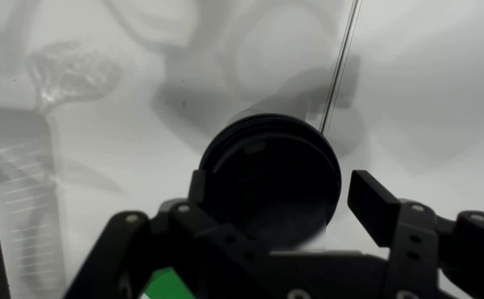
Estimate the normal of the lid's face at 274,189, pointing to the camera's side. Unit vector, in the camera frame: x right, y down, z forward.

x=0.14, y=0.24, z=-0.96

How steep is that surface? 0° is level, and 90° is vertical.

7 degrees

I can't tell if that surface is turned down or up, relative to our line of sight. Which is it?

down

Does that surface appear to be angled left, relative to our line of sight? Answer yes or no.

no

